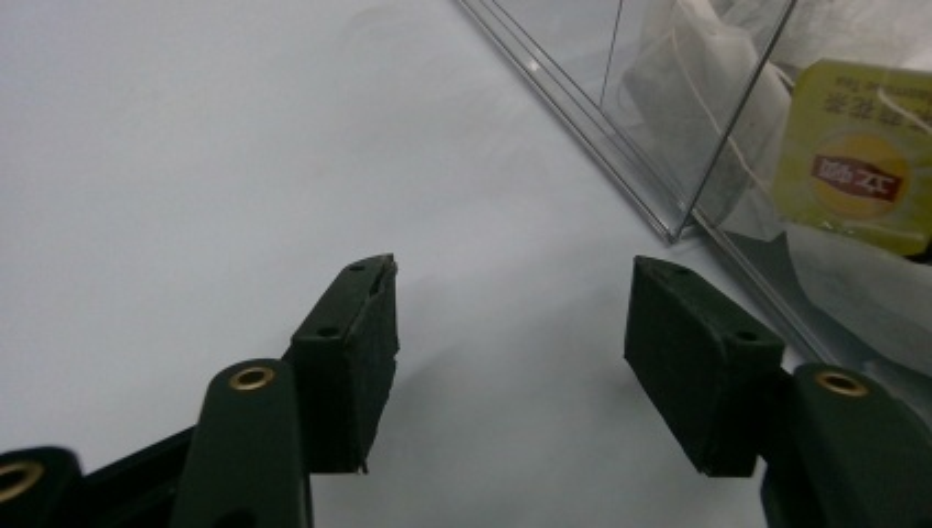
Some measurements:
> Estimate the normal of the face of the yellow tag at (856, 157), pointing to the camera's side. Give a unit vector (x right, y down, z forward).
x=-0.90, y=0.32, z=-0.30
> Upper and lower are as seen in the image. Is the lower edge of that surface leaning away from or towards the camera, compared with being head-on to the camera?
Away
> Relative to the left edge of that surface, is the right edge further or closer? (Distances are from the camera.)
Closer
